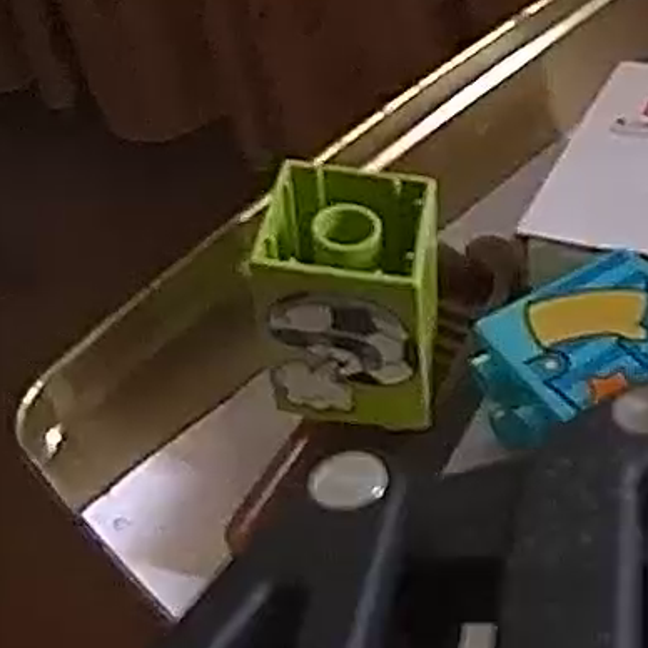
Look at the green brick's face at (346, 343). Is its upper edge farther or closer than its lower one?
closer
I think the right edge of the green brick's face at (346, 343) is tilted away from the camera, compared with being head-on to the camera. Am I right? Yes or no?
no
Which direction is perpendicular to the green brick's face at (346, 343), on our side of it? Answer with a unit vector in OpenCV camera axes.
[-0.17, 0.66, -0.73]
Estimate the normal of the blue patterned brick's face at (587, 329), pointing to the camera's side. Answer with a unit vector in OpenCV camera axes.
[-0.26, -0.70, -0.66]
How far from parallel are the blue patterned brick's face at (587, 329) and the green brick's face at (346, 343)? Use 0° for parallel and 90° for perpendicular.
86°
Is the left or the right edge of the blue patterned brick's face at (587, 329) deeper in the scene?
the left edge
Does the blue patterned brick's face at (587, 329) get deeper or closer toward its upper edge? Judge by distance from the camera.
deeper
